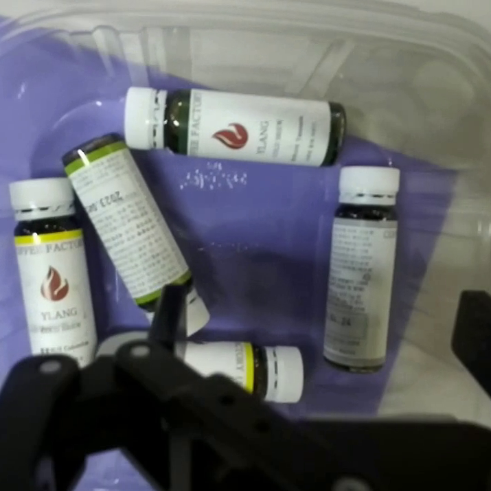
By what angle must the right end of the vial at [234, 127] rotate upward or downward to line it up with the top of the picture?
Turn it upward by 6 degrees.

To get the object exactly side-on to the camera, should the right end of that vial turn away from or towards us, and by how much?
Turn it towards us by 1 degree.

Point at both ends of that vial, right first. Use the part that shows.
[344, 137] and [124, 116]

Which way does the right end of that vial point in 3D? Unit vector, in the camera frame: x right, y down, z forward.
(0.99, 0.09, 0.06)

